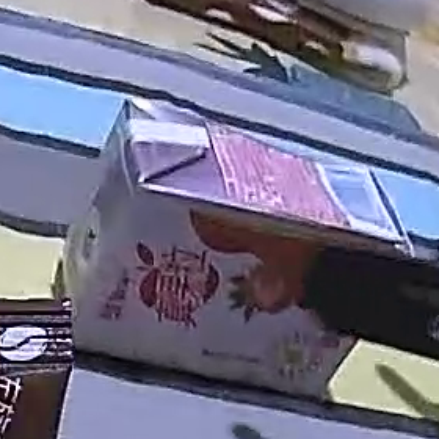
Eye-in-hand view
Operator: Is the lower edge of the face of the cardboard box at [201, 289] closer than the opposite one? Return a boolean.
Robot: false
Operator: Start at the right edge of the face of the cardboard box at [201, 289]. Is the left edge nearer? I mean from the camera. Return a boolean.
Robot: true
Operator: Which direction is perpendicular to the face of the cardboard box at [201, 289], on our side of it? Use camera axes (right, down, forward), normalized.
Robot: x=0.21, y=0.57, z=-0.79
